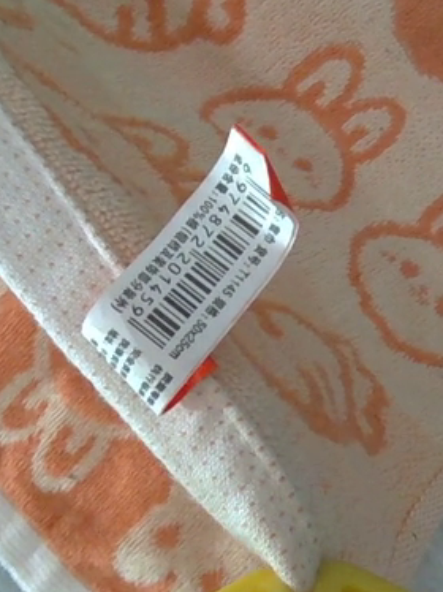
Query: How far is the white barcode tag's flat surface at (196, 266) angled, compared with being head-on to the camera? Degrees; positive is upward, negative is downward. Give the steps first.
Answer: Normal (right, down, forward): (0.03, -0.28, -0.96)
Result: 19
